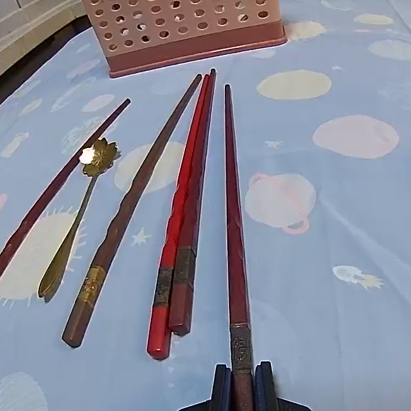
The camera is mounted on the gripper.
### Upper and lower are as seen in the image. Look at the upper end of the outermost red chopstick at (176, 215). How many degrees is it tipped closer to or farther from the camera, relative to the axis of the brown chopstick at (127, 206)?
3° farther

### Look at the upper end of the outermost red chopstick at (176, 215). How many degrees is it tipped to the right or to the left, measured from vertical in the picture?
11° right

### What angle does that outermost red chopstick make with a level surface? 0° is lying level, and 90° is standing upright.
0°

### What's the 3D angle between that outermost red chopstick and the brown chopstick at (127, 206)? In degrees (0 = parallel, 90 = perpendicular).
8°

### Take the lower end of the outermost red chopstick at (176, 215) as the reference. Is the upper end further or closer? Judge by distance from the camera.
further

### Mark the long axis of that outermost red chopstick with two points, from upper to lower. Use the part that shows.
(208, 74) and (153, 359)

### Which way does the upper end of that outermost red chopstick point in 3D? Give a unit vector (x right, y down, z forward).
[0.09, -0.69, 0.71]

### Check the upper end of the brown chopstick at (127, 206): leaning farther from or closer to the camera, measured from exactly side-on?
farther

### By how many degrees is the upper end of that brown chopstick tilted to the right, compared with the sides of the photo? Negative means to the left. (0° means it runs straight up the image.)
26

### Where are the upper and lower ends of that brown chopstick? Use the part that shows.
(200, 74) and (68, 345)

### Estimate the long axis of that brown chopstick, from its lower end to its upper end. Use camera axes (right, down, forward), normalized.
[0.22, -0.70, 0.68]

